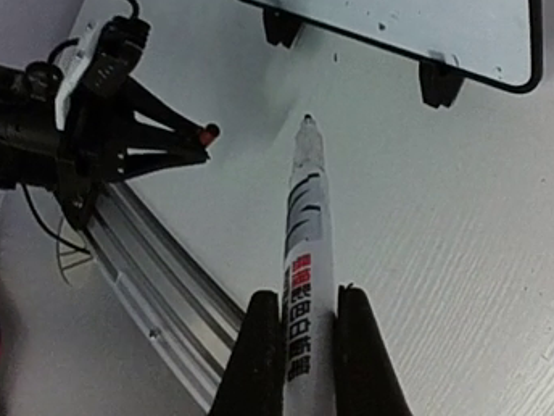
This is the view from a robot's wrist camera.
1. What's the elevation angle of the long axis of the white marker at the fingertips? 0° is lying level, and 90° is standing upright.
36°.
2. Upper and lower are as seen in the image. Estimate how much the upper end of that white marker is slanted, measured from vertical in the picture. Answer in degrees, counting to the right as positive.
0
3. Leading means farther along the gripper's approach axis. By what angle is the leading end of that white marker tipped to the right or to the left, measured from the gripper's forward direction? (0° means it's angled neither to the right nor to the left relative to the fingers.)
0°.
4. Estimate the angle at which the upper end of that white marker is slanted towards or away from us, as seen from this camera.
52° away.
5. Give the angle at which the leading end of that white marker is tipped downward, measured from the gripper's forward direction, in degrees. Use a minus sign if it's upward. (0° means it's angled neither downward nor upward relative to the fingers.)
8
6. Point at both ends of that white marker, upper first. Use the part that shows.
(309, 116) and (311, 415)
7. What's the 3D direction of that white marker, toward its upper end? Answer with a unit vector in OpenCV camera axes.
(0.05, -0.60, 0.80)
